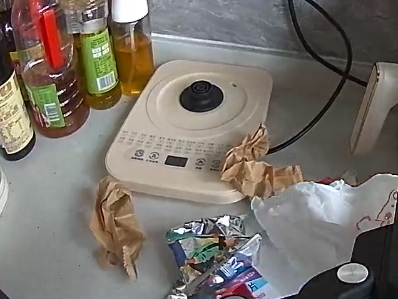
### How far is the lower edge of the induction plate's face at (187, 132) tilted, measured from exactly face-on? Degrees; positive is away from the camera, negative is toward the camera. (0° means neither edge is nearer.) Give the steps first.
Normal (right, down, forward): x=-0.11, y=-0.72, z=-0.68
Result: -49

